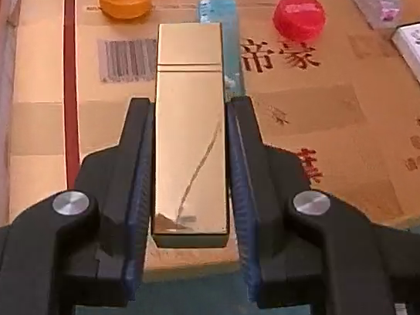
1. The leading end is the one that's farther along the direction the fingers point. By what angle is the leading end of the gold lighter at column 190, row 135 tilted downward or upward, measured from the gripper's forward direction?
Up by 37 degrees.
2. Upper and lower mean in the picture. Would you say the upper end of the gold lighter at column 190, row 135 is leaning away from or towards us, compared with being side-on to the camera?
Away.
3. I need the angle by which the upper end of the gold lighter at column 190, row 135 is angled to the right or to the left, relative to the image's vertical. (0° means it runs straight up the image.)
Left by 1 degree.
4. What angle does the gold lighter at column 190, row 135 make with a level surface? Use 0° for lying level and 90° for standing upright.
9 degrees.
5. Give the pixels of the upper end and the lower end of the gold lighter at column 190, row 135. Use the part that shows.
column 188, row 22 and column 192, row 247
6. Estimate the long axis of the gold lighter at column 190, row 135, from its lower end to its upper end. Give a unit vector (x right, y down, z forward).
[-0.04, -0.96, 0.29]
